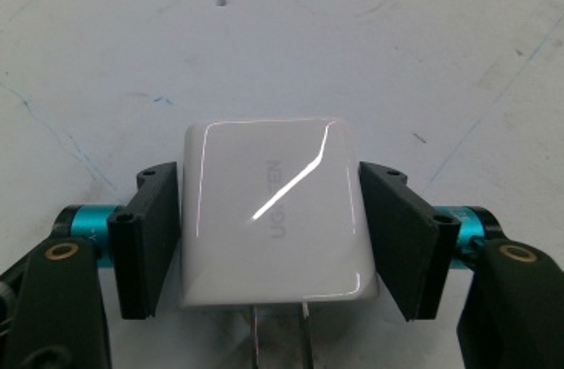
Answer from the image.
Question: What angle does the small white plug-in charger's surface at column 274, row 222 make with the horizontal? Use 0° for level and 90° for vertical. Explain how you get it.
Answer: Normal (right, down, forward): [0.12, -0.36, -0.92]
Up: [0.13, -0.42, -0.90]
Result: 3°.

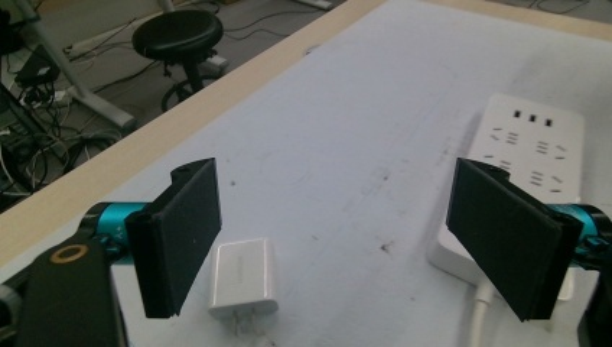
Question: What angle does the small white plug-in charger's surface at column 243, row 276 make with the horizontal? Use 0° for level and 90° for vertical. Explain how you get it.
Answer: Normal (right, down, forward): [-0.05, -0.66, -0.75]
Up: [-0.04, -0.67, -0.74]
Result: 1°.

